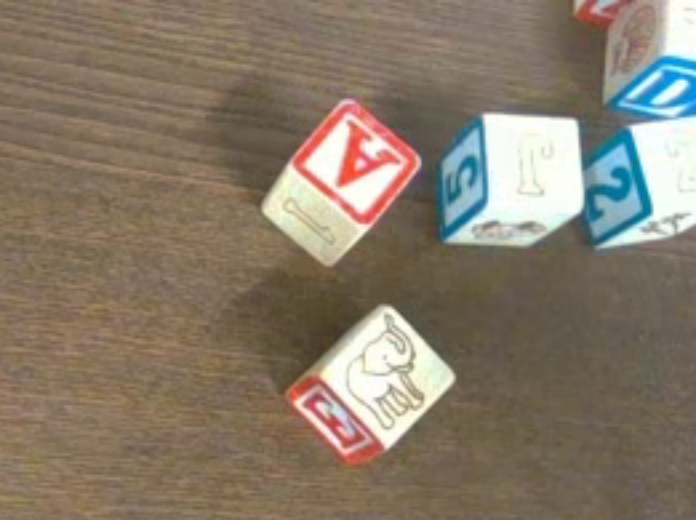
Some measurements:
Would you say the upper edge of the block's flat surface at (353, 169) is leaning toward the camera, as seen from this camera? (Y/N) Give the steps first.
Normal (right, down, forward): [0.34, -0.33, -0.88]
Result: N
